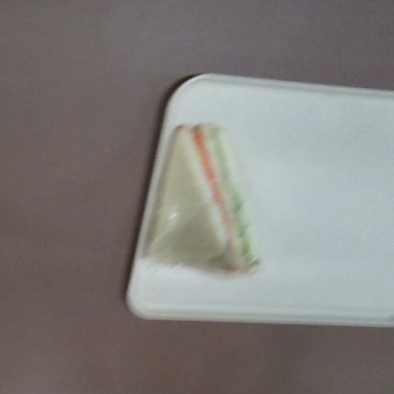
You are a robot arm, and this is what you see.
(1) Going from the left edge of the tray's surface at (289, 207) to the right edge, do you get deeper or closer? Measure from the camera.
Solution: deeper
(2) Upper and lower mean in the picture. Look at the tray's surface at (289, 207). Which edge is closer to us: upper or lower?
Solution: the upper edge
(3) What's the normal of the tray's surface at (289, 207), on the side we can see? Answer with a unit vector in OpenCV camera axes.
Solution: [0.40, 0.32, -0.86]
